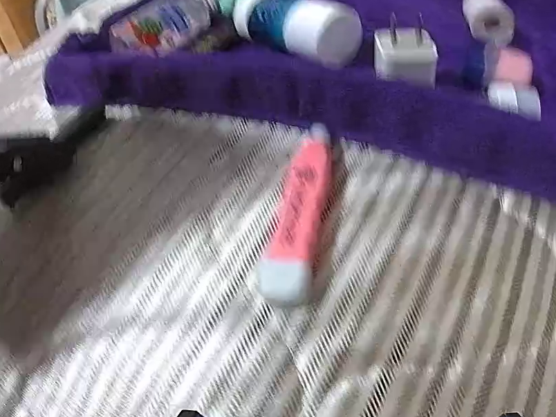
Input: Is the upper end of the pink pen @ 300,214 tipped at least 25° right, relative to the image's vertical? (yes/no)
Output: no
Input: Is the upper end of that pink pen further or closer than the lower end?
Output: further
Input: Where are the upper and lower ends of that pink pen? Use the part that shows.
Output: 322,125 and 280,304
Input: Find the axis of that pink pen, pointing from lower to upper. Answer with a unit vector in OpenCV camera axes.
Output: (0.20, -0.75, 0.63)
